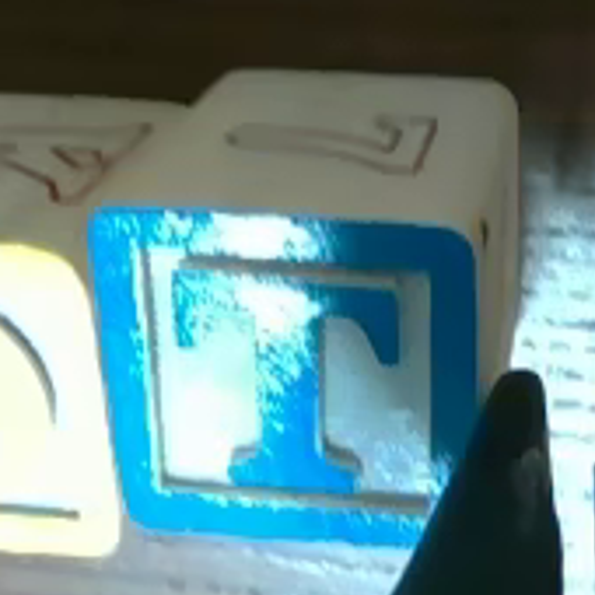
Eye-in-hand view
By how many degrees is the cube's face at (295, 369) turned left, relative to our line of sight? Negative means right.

17

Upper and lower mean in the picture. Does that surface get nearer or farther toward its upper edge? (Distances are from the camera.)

nearer

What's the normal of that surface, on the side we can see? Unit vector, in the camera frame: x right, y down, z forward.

(-0.25, 0.47, -0.85)

